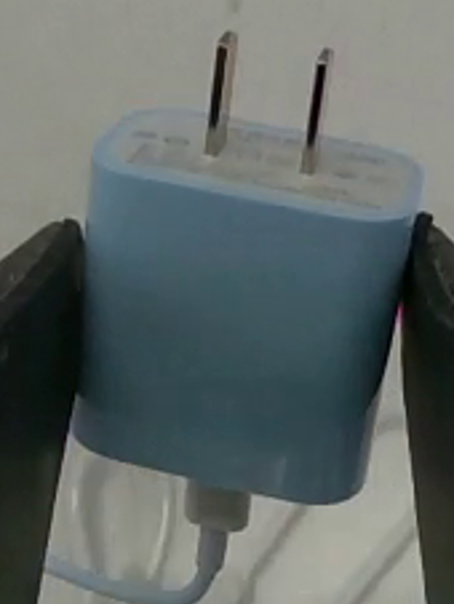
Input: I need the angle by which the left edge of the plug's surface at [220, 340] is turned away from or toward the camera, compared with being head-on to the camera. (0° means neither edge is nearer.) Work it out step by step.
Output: Normal (right, down, forward): x=-0.19, y=0.38, z=-0.91
Result: 12 degrees away from the camera
